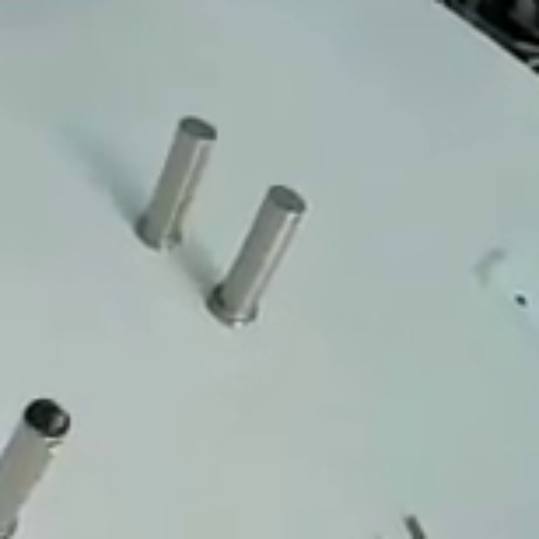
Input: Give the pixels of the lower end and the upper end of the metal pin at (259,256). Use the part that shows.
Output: (224,320) and (291,191)
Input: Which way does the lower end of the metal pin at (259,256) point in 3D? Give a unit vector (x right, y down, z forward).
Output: (-0.43, 0.74, 0.52)
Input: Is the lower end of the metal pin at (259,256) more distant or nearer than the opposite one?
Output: more distant
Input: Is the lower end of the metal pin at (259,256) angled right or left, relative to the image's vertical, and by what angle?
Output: 28 degrees left
